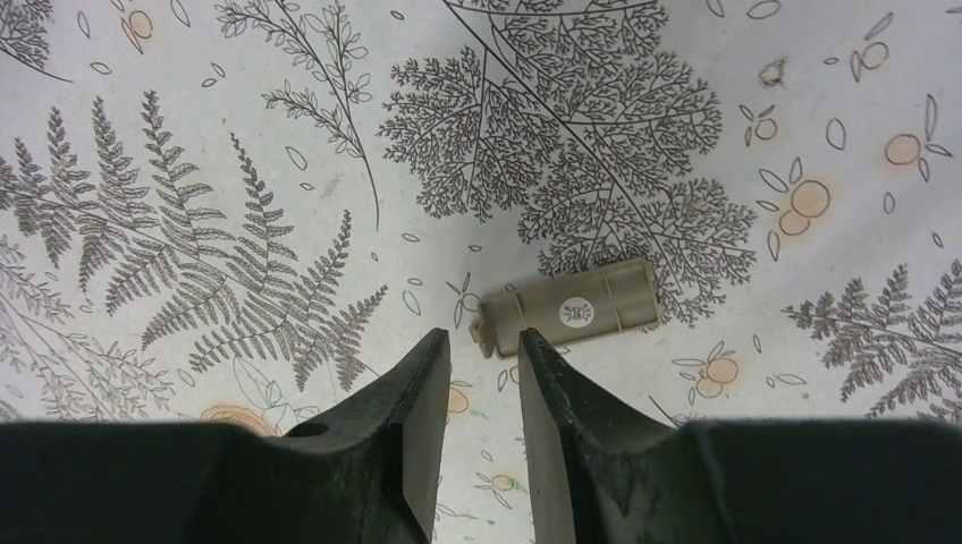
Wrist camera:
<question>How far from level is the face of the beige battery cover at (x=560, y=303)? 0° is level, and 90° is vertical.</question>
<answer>4°.</answer>
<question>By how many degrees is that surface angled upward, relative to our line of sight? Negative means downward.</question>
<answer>-29</answer>
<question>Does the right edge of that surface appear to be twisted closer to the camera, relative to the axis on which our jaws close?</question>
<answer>Yes.</answer>
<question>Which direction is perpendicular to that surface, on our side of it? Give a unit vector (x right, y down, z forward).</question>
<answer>(-0.17, 0.43, -0.89)</answer>
